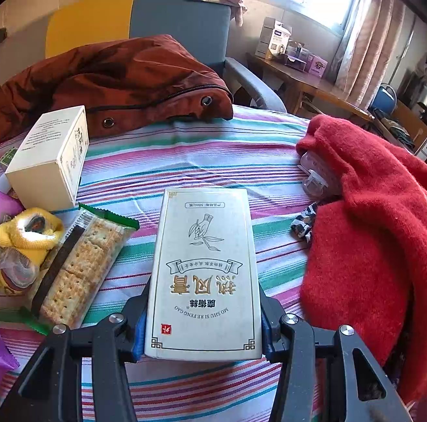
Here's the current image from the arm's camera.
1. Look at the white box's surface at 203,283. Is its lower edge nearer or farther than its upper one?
nearer
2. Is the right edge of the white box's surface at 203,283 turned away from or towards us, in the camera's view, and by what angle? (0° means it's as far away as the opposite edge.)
0 deg
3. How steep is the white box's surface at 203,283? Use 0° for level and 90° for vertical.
8 deg
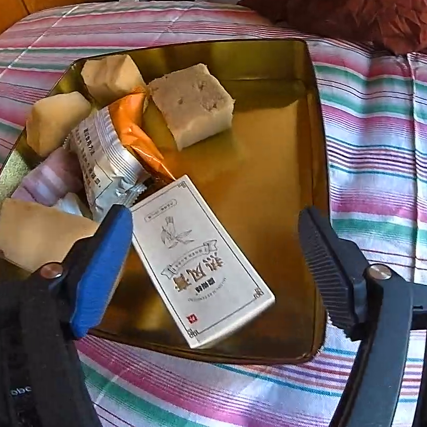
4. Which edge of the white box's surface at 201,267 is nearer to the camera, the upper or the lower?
lower
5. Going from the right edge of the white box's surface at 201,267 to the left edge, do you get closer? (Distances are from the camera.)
no
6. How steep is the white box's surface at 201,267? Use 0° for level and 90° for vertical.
3 deg
